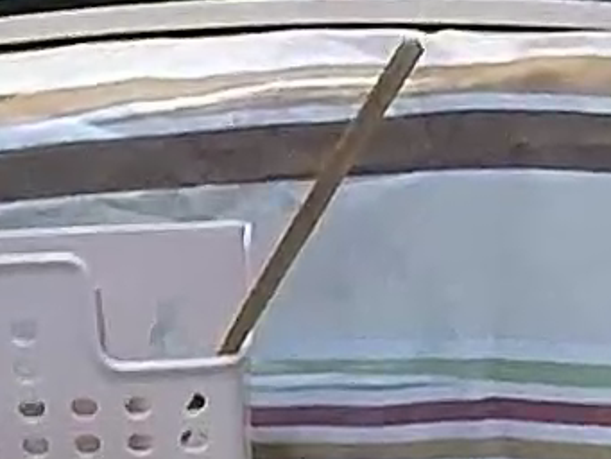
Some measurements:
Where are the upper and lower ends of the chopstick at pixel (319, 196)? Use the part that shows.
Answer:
(416, 38) and (222, 356)
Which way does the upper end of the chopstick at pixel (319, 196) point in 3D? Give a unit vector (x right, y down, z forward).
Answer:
(0.46, -0.76, -0.46)
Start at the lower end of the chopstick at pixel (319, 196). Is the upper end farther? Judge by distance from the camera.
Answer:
No.
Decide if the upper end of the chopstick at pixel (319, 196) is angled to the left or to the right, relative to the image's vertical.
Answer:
To the right.
